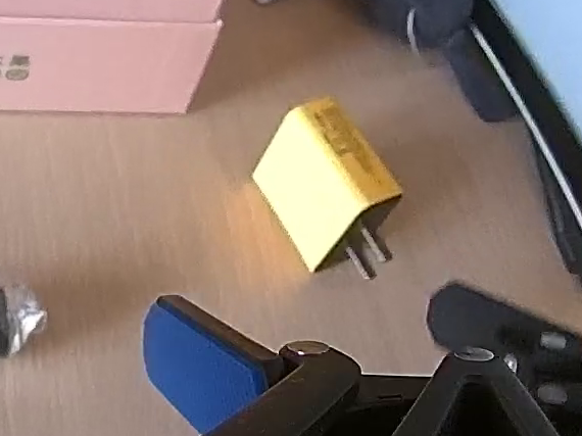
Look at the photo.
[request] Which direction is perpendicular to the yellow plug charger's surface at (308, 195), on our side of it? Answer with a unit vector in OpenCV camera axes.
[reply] (-0.75, 0.23, -0.62)
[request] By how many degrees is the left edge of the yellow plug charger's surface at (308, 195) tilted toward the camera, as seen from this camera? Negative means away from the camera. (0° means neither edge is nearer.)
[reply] -49
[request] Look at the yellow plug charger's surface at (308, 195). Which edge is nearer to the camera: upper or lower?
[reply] upper
